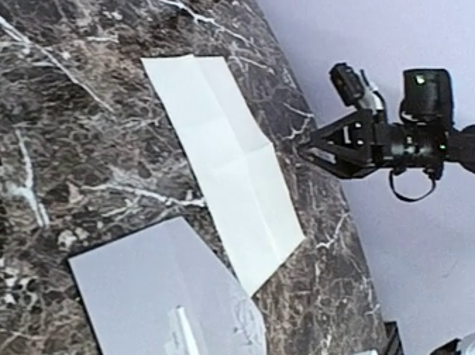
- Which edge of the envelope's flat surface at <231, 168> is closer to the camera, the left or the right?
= Left
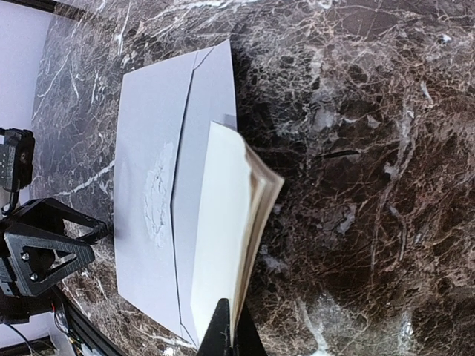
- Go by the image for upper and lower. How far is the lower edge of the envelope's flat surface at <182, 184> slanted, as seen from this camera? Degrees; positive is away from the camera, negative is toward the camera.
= 2
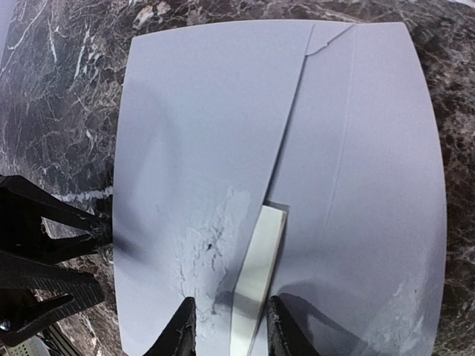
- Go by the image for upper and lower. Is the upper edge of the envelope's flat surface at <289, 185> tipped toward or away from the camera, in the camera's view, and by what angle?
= 6° toward
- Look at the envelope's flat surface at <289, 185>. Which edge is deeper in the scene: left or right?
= Left
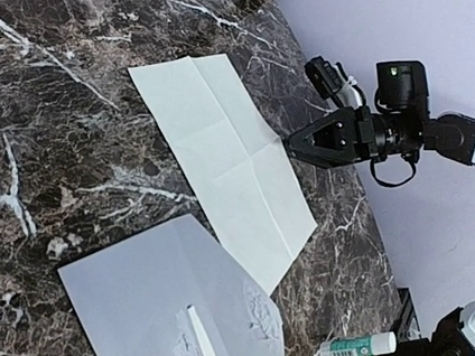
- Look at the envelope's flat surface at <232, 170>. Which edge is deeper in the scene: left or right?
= Right
